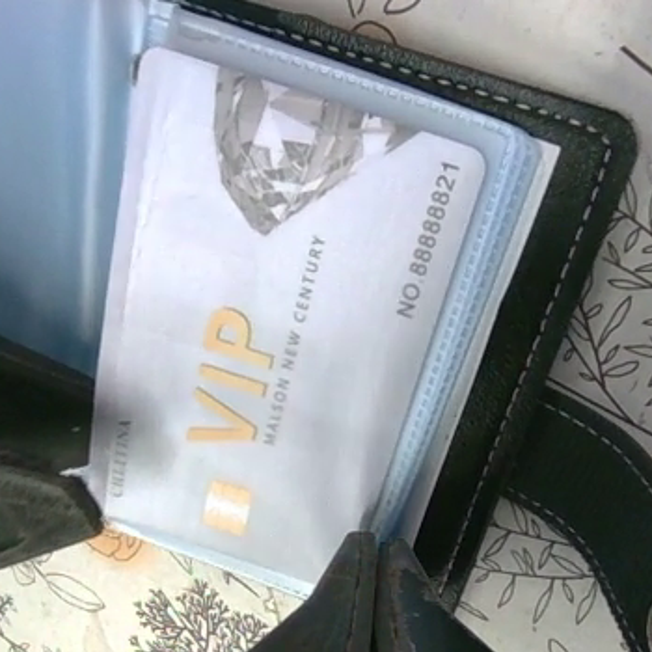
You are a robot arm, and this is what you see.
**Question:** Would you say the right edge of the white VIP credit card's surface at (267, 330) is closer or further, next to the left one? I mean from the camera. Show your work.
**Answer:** Normal (right, down, forward): [-0.32, 0.23, -0.92]
Result: closer

